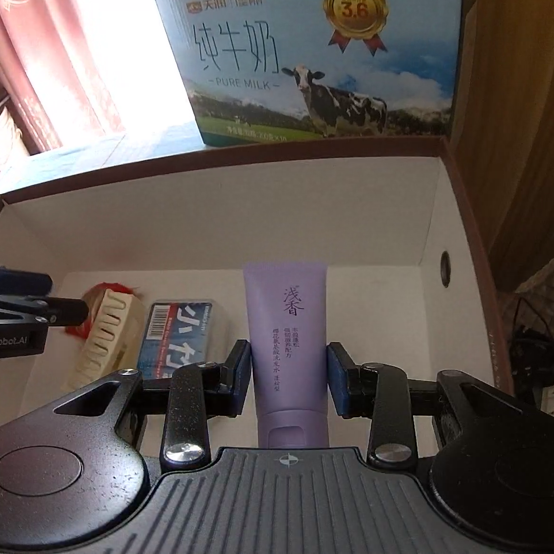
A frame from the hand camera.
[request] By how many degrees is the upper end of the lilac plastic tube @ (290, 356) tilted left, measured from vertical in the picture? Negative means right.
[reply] 3
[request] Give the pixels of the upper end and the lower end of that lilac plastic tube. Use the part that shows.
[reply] (285, 262) and (294, 448)
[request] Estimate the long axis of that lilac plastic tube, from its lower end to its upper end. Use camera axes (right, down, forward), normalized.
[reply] [-0.04, -0.98, 0.18]
